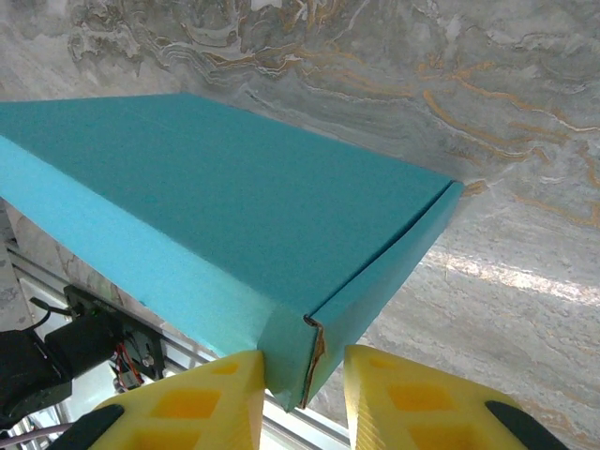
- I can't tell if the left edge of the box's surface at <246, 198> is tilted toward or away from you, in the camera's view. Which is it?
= Toward.
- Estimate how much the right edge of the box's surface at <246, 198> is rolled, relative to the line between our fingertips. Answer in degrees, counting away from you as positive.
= 11
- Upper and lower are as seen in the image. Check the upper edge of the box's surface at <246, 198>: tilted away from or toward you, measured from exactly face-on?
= Away.
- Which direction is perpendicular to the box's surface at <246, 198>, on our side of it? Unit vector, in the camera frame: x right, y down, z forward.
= (0.16, -0.86, -0.48)
